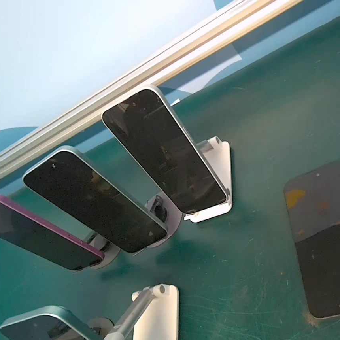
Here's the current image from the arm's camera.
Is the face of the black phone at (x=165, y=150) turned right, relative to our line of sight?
No
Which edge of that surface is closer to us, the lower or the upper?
Upper
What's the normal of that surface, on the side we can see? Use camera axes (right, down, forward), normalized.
[-0.25, 0.60, -0.76]
